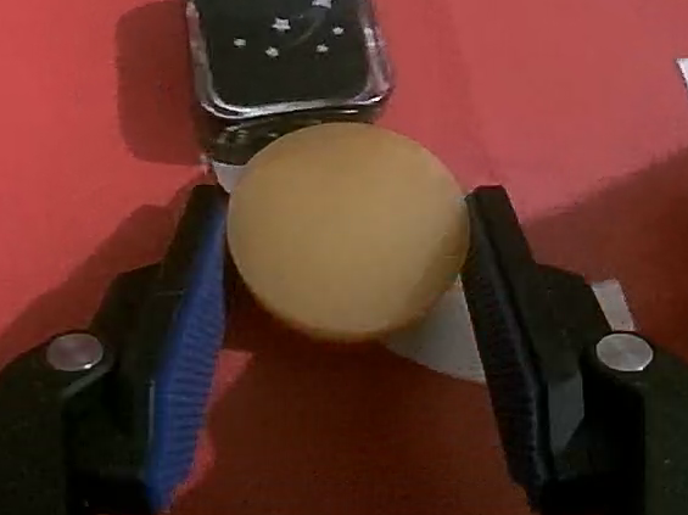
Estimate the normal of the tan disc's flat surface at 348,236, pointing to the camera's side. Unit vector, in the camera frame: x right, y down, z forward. x=0.04, y=-0.31, z=-0.95
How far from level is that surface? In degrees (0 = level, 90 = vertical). 8°
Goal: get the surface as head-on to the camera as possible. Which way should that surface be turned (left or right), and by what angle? turn it 3° left
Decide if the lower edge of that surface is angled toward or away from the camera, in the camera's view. toward
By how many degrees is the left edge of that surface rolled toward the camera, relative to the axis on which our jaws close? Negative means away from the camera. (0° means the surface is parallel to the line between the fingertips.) 2
